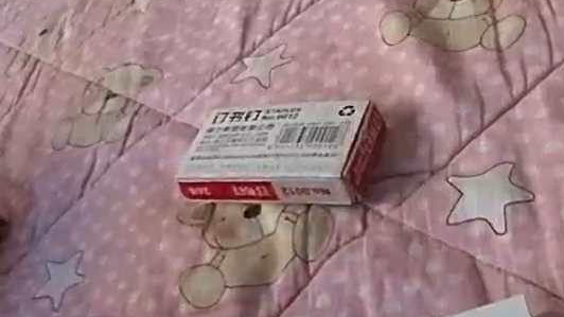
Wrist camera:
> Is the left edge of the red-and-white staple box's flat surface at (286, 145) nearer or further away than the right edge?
Further away.
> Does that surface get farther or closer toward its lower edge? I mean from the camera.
Closer.
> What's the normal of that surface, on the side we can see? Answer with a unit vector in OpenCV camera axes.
(-0.36, -0.68, -0.64)
